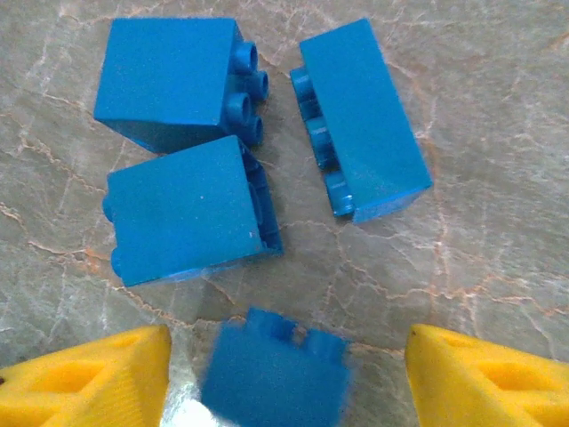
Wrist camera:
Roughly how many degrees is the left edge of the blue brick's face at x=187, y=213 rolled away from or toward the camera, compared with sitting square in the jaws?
away by 9 degrees
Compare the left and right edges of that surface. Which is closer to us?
right
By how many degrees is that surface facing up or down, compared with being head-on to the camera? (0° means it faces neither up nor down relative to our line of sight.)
up by 8 degrees
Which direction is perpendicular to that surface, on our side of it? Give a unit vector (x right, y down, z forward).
x=-0.17, y=-0.13, z=-0.98
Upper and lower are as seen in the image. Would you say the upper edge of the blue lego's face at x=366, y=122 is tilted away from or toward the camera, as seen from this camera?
away
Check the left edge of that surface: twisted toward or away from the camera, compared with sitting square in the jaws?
away
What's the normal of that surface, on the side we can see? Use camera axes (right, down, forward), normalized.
x=-0.19, y=-0.14, z=-0.97
